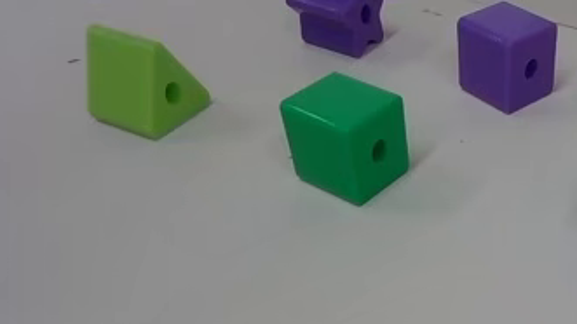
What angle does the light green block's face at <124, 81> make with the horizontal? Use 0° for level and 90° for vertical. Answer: 80°
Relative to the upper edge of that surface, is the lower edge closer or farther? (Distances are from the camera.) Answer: farther
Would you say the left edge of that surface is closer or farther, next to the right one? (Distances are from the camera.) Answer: farther
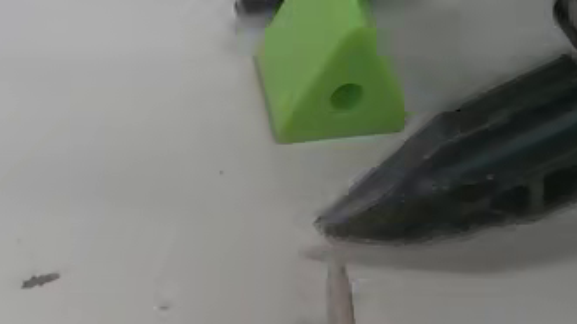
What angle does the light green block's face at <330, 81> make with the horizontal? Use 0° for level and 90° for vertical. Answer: 78°
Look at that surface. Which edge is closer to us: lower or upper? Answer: upper
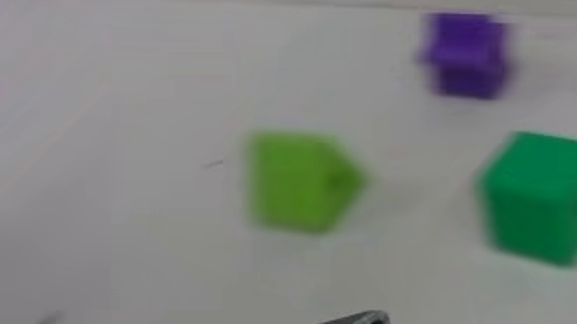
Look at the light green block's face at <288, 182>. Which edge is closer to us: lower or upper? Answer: upper
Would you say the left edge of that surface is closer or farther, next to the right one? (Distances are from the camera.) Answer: farther
